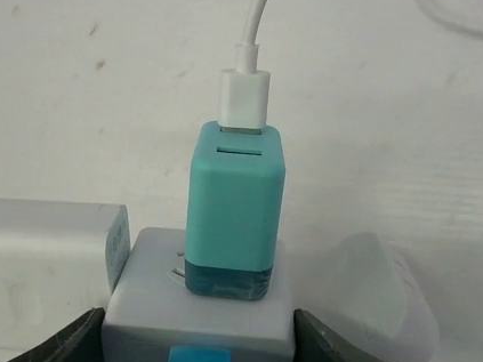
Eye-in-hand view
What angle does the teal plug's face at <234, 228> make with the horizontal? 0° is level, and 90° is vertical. 35°.
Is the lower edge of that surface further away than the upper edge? Yes.
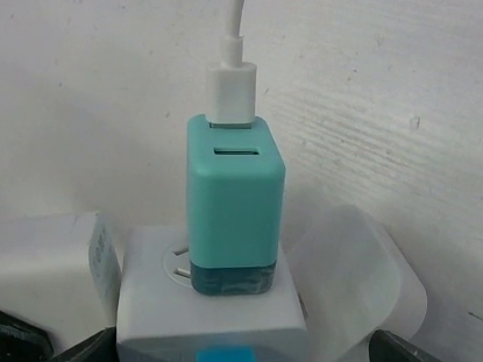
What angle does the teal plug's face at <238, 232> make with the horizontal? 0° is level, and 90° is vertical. 54°.
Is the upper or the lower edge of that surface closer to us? Upper.
